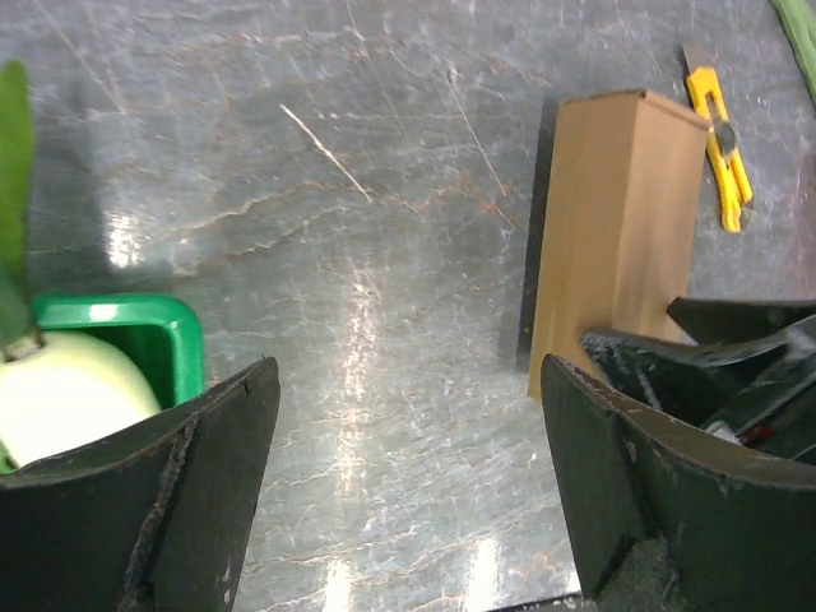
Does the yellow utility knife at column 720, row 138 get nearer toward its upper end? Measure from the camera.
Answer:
yes
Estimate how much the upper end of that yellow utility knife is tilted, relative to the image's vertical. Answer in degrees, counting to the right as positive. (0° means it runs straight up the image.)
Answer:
-15
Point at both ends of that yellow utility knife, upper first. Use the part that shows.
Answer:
column 693, row 42 and column 745, row 230
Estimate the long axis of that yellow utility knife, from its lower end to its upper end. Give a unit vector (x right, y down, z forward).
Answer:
x=-0.47, y=-0.82, z=-0.33
